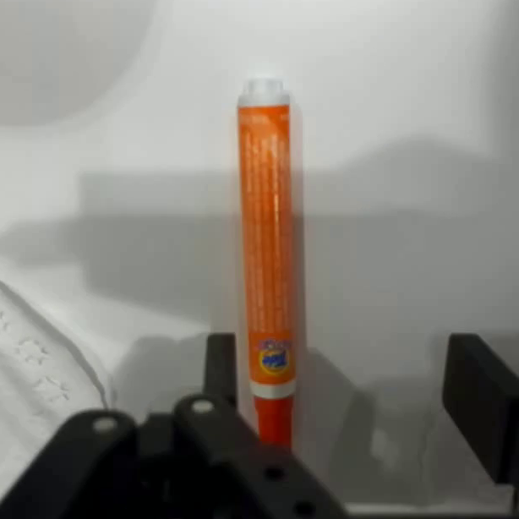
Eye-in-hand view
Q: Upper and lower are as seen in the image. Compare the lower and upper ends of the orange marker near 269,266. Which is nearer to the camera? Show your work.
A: Ends: upper 263,79; lower 274,446
Axis, lower to upper (right, down, forward): x=-0.04, y=-0.97, z=-0.23
Result: the upper end
